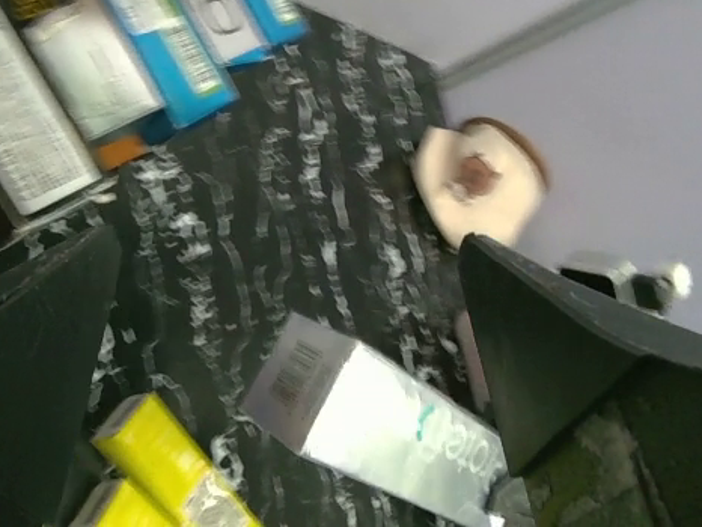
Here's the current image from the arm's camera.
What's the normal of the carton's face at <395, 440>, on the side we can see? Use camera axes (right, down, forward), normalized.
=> x=0.69, y=0.23, z=-0.69
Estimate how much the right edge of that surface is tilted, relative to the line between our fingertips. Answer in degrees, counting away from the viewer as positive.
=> 39
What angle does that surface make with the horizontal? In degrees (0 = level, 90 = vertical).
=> 27°
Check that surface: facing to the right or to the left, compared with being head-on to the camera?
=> Right
